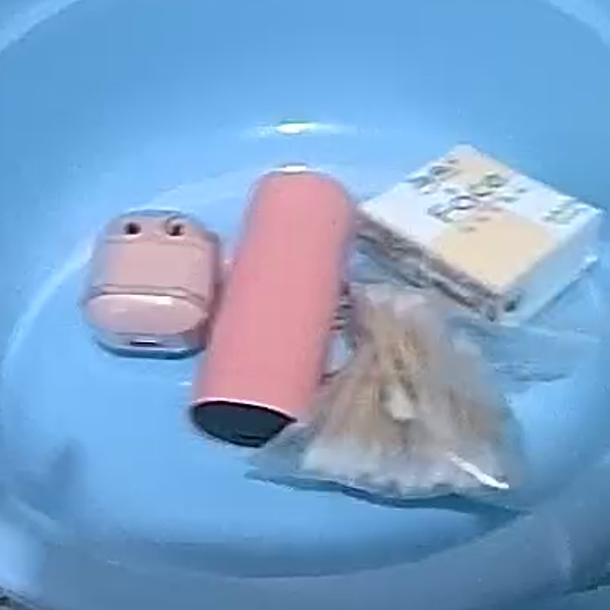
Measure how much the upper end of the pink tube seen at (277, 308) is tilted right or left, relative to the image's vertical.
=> right by 13 degrees
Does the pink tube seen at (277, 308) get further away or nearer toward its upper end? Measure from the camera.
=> further away
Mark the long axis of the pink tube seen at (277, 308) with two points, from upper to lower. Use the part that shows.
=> (308, 170) and (245, 445)
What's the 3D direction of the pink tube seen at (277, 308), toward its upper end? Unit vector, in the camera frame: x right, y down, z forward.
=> x=0.16, y=-0.83, z=0.54
